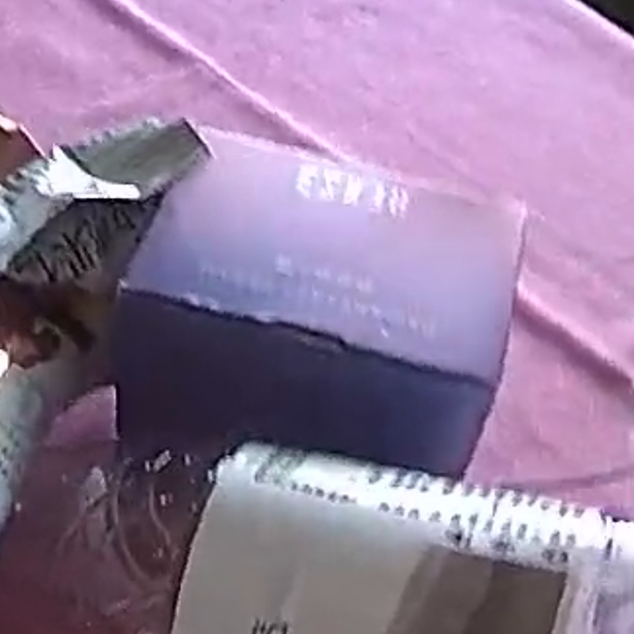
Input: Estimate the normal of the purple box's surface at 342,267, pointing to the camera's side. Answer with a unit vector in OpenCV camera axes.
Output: (0.13, -0.67, -0.73)
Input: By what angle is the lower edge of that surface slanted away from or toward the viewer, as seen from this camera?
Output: 45 degrees toward
